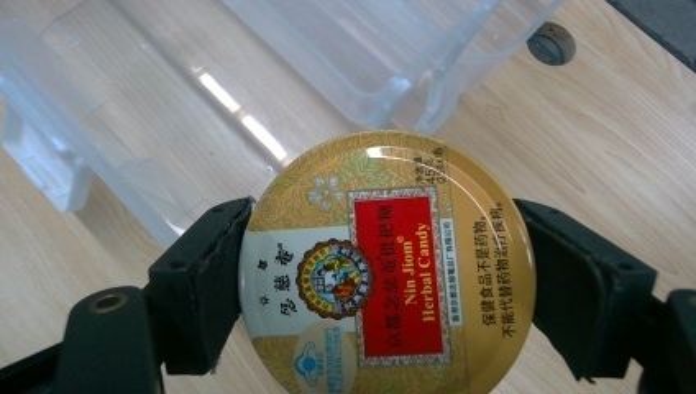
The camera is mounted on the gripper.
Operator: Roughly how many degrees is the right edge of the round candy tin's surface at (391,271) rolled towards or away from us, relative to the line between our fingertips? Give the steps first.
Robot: Normal (right, down, forward): (-0.03, -0.12, -0.99)
Line between the fingertips: (1.00, 0.01, 0.01)
Result: 2 degrees towards
